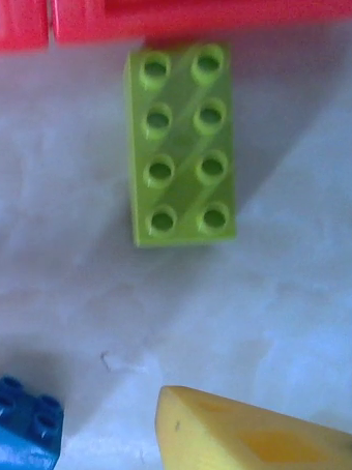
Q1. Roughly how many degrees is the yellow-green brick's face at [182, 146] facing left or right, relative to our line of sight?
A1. Right by 12 deg

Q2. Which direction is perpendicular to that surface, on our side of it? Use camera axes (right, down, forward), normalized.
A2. [0.20, 0.02, -0.98]

